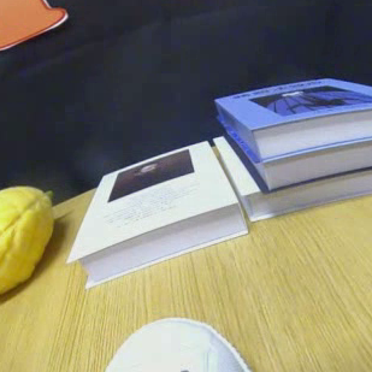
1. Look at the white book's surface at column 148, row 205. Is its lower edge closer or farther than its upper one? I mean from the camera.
closer
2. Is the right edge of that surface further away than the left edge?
no
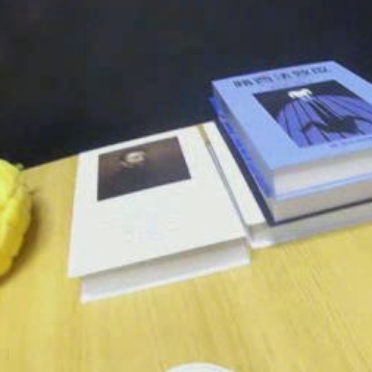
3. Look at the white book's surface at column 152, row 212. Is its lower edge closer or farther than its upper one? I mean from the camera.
closer
